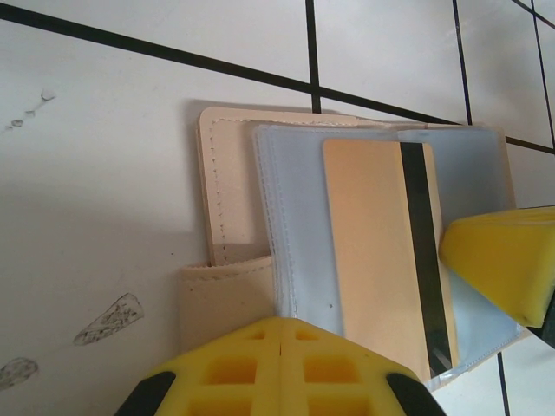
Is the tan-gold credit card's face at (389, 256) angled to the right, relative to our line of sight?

Yep

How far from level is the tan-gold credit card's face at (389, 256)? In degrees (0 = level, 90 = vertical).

2°

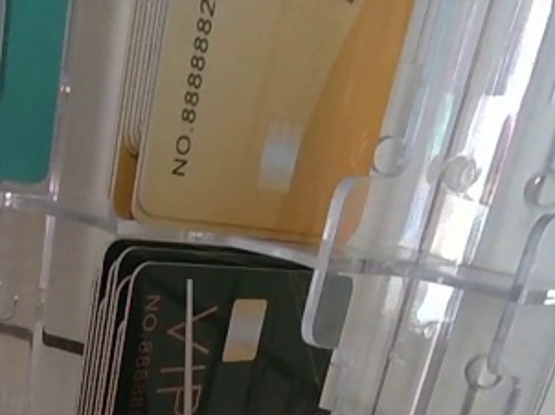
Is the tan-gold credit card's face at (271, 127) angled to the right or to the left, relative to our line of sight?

Right

